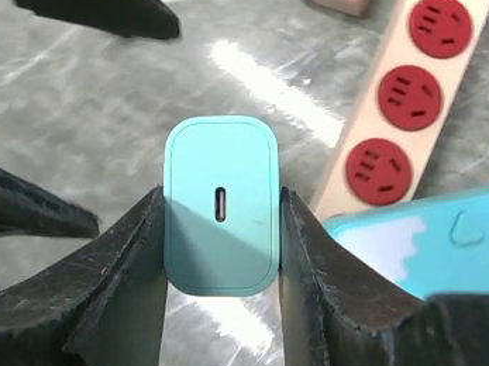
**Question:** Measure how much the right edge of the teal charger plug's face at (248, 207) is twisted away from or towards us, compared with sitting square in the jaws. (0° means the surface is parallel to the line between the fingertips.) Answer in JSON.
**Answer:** {"direction": "towards", "degrees": 4}

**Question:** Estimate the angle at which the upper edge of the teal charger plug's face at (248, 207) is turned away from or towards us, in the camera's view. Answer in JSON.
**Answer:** {"direction": "away", "degrees": 1}

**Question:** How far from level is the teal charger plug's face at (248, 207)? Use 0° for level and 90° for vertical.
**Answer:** 14°

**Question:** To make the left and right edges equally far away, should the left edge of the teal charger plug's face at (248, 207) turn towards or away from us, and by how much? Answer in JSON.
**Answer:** {"turn": "towards", "degrees": 4}

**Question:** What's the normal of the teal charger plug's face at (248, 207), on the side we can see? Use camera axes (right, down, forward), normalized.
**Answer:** (-0.08, -0.07, -0.99)

